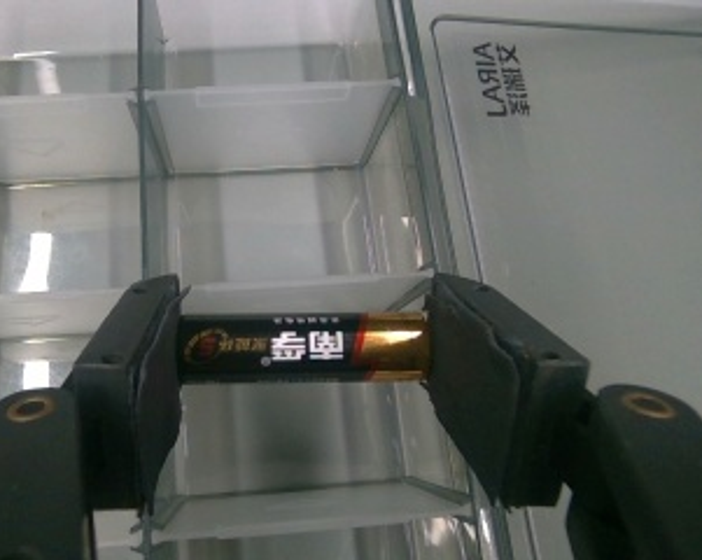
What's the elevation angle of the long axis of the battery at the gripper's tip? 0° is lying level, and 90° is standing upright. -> 2 degrees.
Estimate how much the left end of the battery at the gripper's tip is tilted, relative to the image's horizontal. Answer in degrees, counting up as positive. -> 0
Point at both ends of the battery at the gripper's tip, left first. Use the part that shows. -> (x=178, y=348) and (x=427, y=348)
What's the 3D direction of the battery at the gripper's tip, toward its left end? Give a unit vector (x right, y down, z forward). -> (-0.99, 0.00, -0.17)
